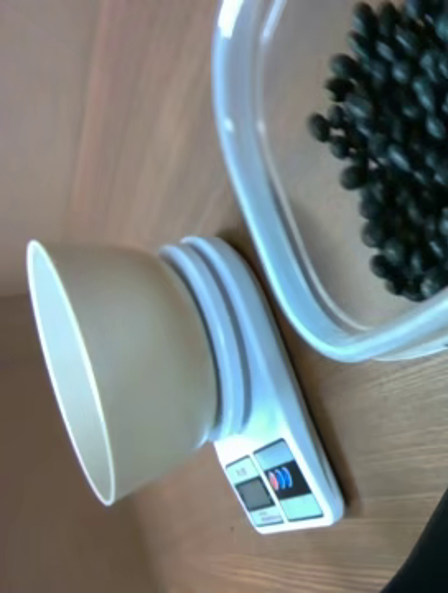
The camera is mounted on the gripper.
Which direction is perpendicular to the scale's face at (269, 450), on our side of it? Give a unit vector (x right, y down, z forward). [-0.89, 0.28, -0.35]
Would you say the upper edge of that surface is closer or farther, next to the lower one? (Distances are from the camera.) Closer.
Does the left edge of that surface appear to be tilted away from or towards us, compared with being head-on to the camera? Away from us.
